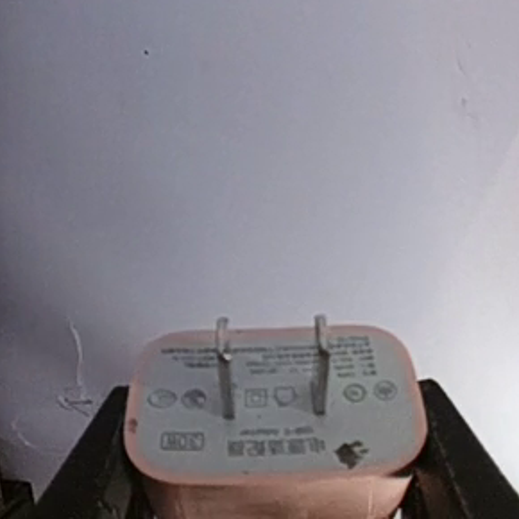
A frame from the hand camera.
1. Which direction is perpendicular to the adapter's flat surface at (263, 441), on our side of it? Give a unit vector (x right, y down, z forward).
(-0.02, -0.58, -0.82)
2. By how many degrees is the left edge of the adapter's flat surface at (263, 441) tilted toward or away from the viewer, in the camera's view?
away from the viewer by 1°
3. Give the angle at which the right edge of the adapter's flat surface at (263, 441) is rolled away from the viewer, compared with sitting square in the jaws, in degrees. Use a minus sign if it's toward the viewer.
1
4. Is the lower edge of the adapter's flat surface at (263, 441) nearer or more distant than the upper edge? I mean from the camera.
nearer
